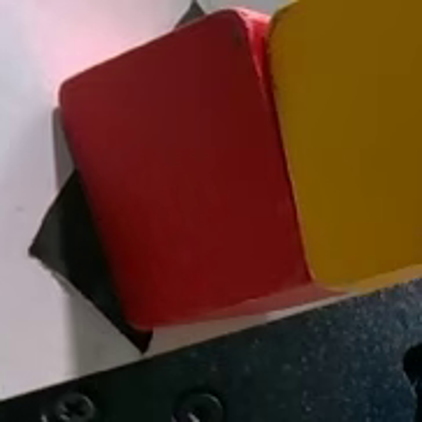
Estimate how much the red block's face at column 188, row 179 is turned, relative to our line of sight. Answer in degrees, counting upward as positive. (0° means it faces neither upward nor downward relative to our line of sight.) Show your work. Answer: Normal (right, down, forward): (-0.63, 0.04, -0.77)
Result: -2
